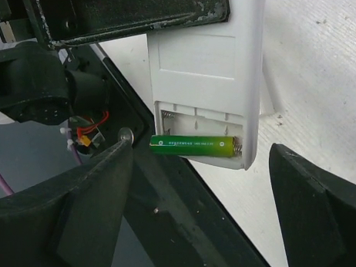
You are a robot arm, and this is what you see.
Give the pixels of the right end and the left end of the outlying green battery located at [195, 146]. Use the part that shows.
[240, 147] and [150, 145]
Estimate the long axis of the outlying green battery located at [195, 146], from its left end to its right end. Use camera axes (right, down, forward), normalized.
[0.94, 0.02, -0.33]
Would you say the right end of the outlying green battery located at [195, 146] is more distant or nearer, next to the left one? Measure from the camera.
Nearer.
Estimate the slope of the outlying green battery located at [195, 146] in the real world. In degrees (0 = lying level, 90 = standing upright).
16 degrees.
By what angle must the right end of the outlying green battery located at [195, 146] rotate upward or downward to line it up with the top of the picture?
Turn it 2 degrees up.
